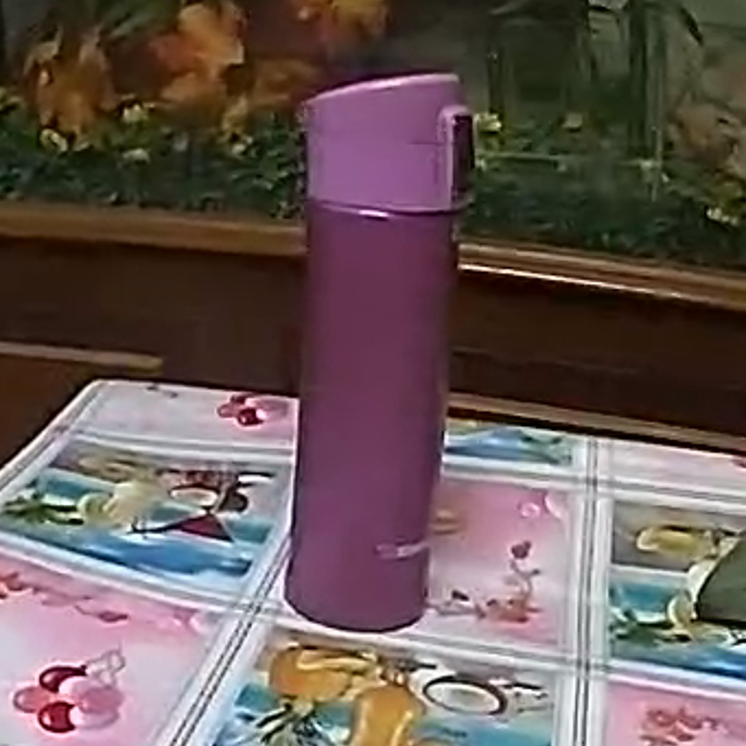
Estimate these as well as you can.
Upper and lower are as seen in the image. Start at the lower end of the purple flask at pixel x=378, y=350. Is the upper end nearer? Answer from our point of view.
yep
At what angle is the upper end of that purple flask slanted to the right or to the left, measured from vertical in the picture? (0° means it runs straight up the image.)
2 deg to the right
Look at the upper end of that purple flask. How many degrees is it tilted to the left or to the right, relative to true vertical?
4 deg to the left
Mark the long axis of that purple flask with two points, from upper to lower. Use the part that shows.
x=380, y=69 and x=359, y=631
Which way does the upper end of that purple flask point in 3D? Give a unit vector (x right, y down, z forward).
(0.06, -0.95, -0.29)
